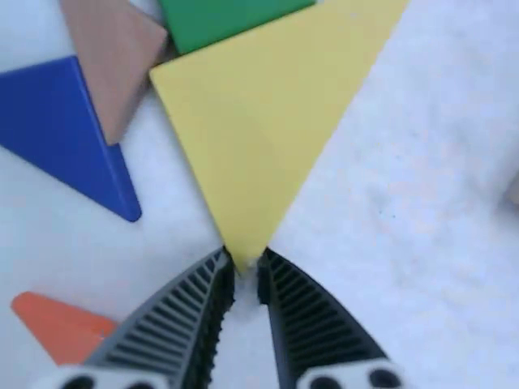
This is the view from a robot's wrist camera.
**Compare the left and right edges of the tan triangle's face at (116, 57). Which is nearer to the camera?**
The right edge

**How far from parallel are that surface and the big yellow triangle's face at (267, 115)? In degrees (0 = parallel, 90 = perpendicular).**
8 degrees

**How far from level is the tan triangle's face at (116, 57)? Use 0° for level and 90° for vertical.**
3 degrees

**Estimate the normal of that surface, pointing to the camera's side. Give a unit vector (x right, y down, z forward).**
[-0.09, 0.34, -0.94]

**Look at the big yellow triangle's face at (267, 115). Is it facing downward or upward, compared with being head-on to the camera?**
Downward

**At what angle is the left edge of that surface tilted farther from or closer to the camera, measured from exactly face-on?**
3 degrees closer to the camera

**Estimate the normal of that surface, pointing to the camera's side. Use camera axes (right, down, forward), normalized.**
[0.04, 0.40, -0.92]

